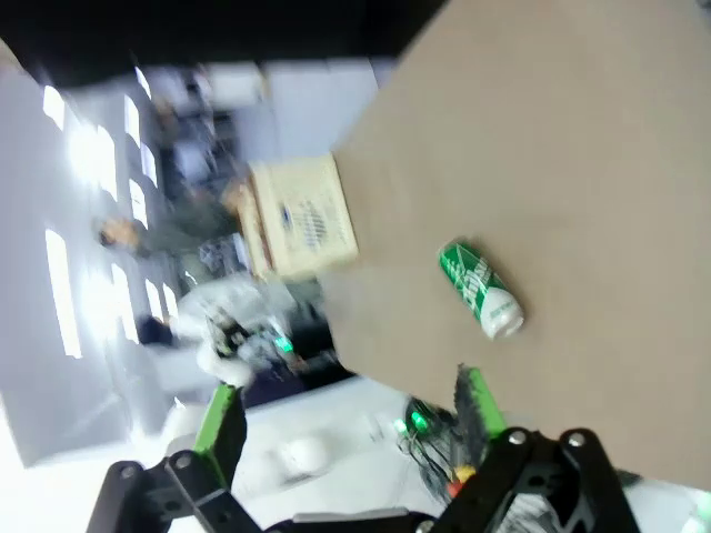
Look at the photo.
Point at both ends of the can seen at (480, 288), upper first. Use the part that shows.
(448, 243) and (511, 334)
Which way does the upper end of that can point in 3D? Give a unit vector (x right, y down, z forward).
[-0.38, -0.72, 0.58]
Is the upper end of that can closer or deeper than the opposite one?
Deeper
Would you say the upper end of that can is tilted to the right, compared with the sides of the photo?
No
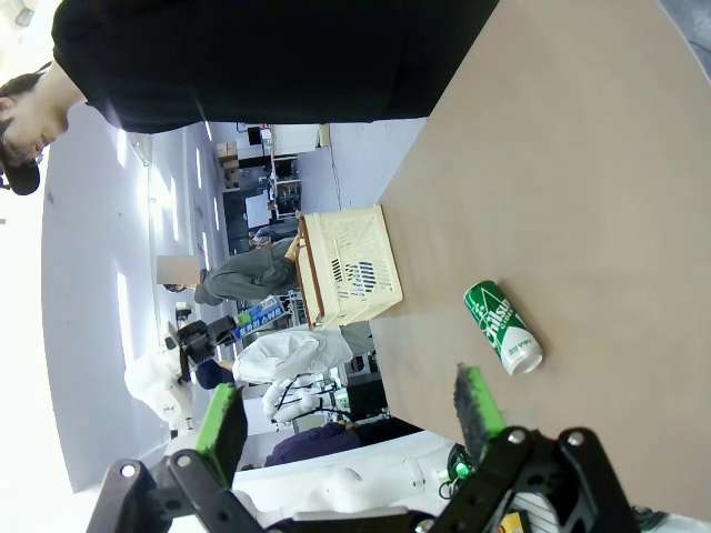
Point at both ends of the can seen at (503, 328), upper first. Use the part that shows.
(476, 284) and (529, 372)
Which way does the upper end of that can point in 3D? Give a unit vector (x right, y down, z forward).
[-0.25, -0.66, 0.71]
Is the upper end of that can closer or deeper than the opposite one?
Deeper
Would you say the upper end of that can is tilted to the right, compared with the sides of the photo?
No
